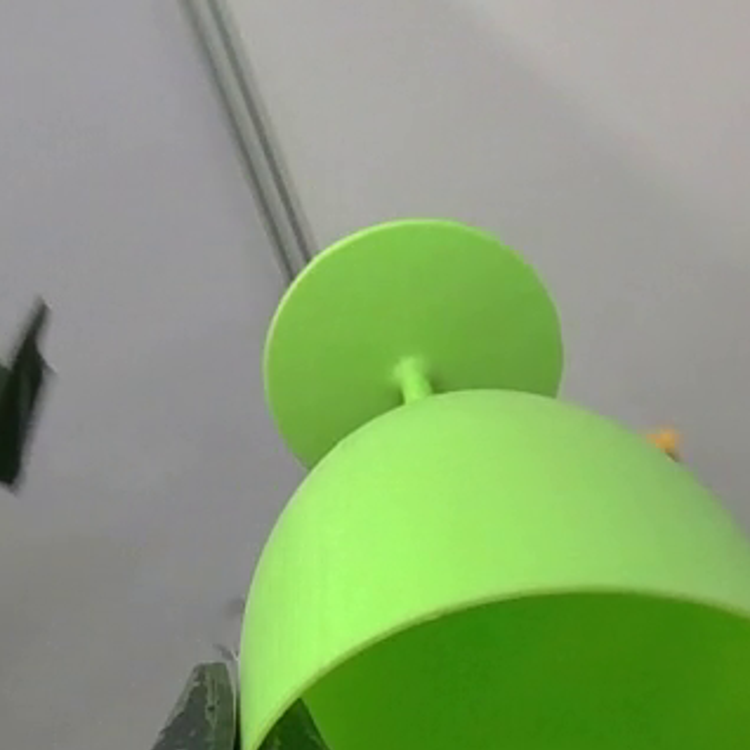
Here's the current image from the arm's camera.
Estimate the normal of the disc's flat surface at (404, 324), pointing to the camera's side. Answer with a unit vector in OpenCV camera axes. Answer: x=0.12, y=0.15, z=-0.98
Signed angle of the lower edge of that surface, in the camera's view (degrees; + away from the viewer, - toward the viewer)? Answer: 6
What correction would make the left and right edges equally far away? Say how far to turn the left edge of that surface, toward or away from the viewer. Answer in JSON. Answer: {"turn": "away", "degrees": 8}
